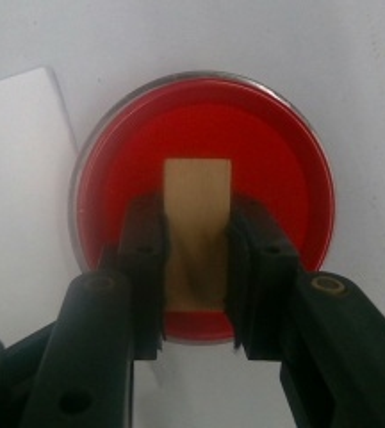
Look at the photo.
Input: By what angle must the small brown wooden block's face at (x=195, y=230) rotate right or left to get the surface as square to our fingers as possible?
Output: Turn it 1° left
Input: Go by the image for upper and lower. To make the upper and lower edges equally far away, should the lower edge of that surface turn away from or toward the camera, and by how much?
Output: Turn it 9° toward the camera
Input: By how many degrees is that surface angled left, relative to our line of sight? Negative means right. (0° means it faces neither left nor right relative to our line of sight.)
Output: -6
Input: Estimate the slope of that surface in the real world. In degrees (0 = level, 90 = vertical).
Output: 5°
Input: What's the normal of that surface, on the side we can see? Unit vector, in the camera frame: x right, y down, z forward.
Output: [0.11, 0.11, -0.99]
